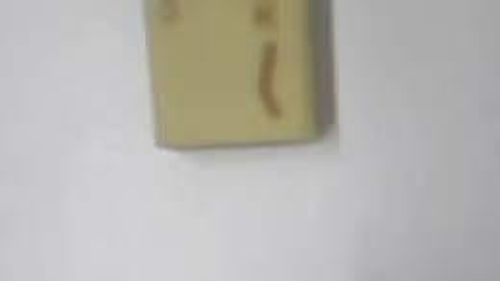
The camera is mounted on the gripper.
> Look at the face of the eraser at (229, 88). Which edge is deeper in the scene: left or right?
Left
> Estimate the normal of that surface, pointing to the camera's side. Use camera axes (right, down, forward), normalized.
[-0.15, 0.03, -0.99]
